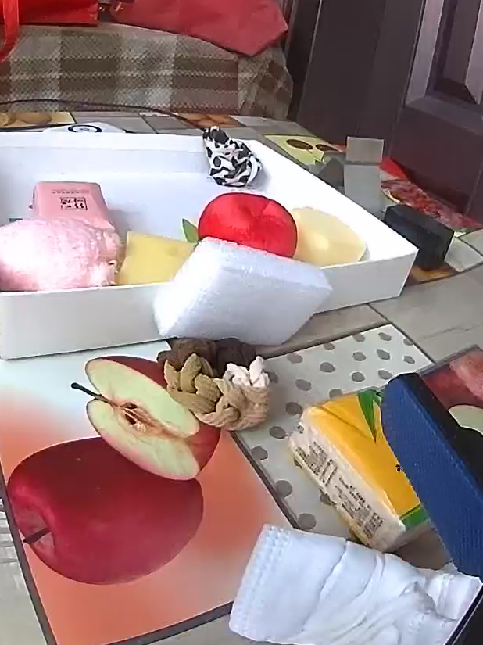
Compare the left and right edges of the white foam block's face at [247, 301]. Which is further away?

The right edge.

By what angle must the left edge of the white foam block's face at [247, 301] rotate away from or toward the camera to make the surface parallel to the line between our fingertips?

Turn it away from the camera by 17 degrees.

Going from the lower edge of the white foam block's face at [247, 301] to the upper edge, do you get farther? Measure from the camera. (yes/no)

No.

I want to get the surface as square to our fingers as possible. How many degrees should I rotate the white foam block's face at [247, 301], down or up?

Turn it up by 26 degrees.

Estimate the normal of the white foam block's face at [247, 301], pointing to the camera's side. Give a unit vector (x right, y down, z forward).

[0.38, 0.73, -0.56]

